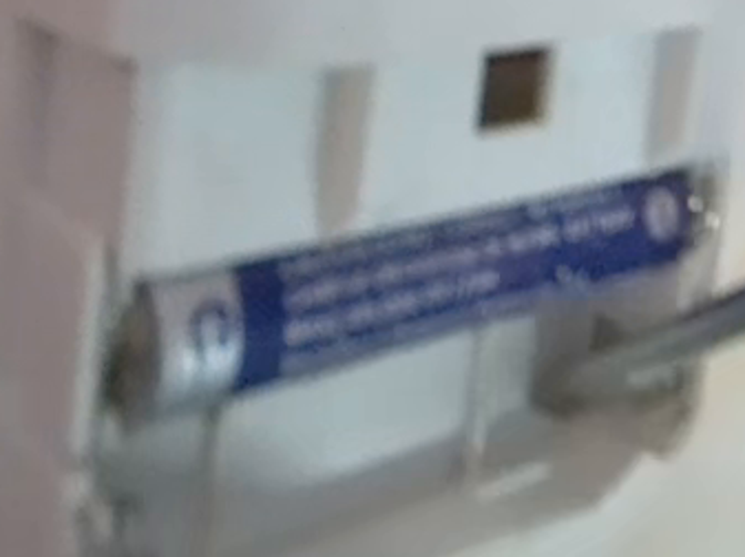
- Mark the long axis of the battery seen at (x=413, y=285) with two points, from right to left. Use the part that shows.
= (x=721, y=202) and (x=102, y=368)
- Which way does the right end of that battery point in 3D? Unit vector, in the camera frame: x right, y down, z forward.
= (0.76, -0.18, 0.63)
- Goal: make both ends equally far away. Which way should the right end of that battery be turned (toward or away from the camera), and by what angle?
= turn it toward the camera by 42 degrees
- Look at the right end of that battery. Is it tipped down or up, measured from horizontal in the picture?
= up
